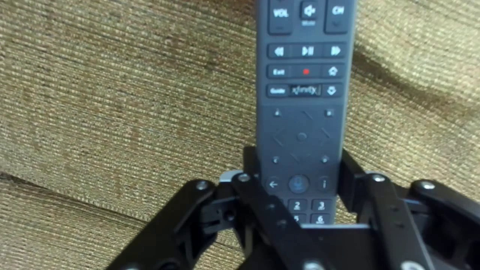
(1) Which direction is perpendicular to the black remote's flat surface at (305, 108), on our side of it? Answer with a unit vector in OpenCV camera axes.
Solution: [-0.02, 0.31, -0.95]
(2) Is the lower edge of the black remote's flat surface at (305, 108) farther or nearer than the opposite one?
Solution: farther
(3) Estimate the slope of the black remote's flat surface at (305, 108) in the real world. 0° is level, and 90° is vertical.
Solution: 1°
